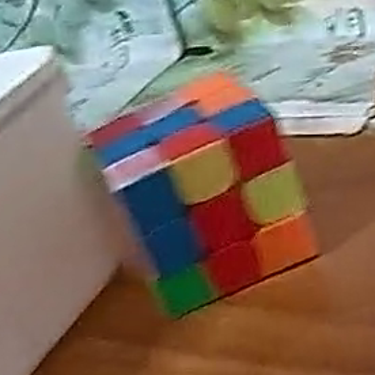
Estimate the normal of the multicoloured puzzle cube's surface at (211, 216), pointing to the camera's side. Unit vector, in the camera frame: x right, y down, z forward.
x=0.25, y=0.39, z=-0.89
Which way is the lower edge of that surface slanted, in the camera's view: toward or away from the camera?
away from the camera
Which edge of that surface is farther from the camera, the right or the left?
the right edge
